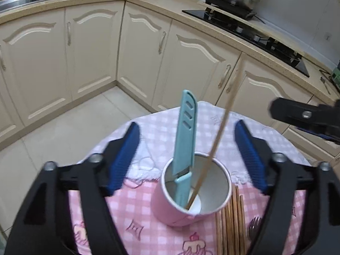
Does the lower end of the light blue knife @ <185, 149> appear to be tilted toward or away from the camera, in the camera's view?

away from the camera

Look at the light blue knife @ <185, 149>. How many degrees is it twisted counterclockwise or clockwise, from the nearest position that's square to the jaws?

clockwise by 4°

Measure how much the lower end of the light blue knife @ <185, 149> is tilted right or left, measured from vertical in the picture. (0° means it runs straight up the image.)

left by 5°

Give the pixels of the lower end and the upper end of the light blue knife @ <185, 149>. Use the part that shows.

<179, 207> and <190, 90>

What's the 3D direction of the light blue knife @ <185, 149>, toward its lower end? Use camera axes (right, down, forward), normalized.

(-0.06, 0.95, 0.31)

